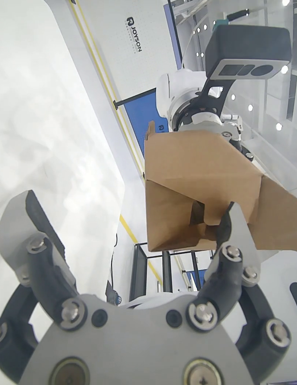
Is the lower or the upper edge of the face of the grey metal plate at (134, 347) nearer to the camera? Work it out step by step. Normal (right, down, forward): (0.04, -0.81, -0.58)
Result: Lower.
